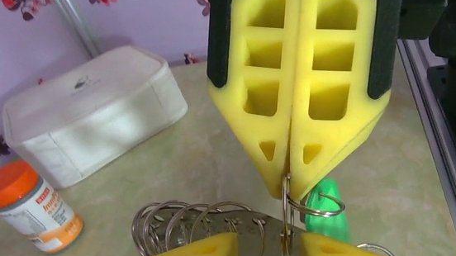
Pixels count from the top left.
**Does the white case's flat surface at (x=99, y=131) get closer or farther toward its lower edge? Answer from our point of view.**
Farther.

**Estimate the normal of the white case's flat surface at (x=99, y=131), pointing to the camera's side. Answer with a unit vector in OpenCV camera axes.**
[0.53, 0.34, -0.78]

